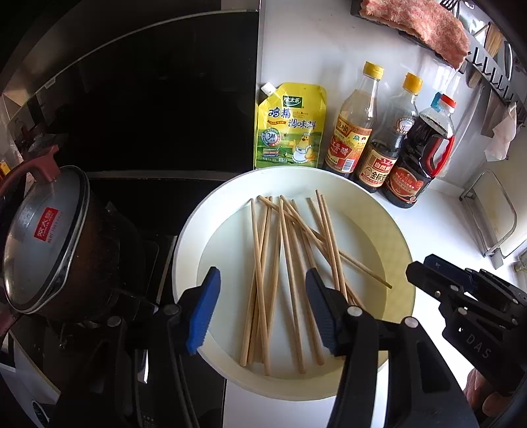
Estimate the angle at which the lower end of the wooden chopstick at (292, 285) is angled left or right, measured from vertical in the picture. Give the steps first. Ends: lower (301, 373); upper (279, 196)
Result: 7° right
